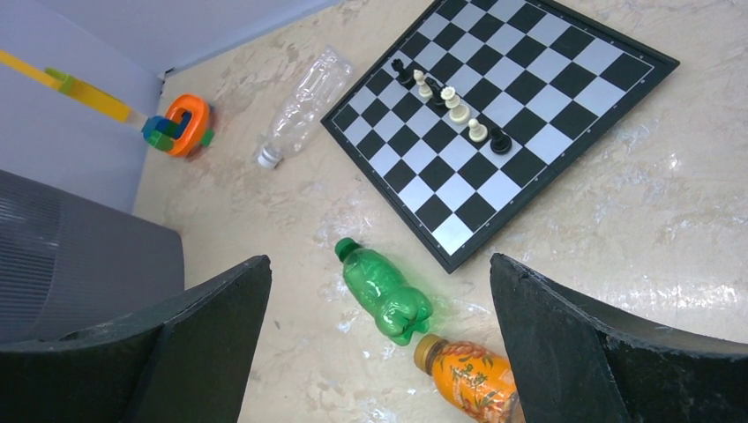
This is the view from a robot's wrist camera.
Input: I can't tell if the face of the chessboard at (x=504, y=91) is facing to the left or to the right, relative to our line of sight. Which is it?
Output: to the left
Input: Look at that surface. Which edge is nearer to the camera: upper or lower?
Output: the lower edge
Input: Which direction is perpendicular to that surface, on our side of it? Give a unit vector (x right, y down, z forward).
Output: [-0.47, -0.29, -0.83]
